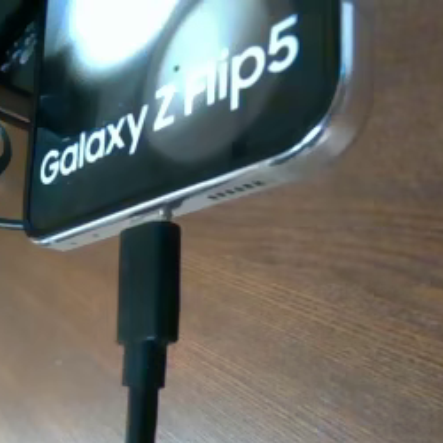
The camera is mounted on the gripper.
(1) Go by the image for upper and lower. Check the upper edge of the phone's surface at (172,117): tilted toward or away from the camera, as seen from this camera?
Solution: away
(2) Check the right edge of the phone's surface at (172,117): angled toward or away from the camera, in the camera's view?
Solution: toward
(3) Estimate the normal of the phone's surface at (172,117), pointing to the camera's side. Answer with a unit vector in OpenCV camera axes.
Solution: (-0.62, -0.24, -0.75)
